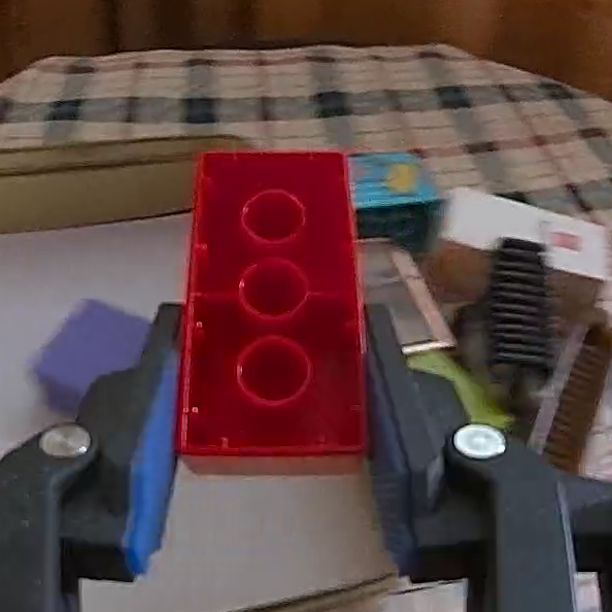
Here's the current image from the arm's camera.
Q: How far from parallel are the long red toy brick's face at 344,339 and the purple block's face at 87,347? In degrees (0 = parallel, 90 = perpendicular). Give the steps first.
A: Normal (right, down, forward): (0.01, -0.41, -0.91)
Other normal: (0.06, -0.67, -0.74)
Result: 18°
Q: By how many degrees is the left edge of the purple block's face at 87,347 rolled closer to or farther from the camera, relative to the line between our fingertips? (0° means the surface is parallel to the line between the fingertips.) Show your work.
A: Normal (right, down, forward): (0.06, -0.67, -0.74)
Line between the fingertips: (1.00, 0.00, 0.07)
Result: 1° closer
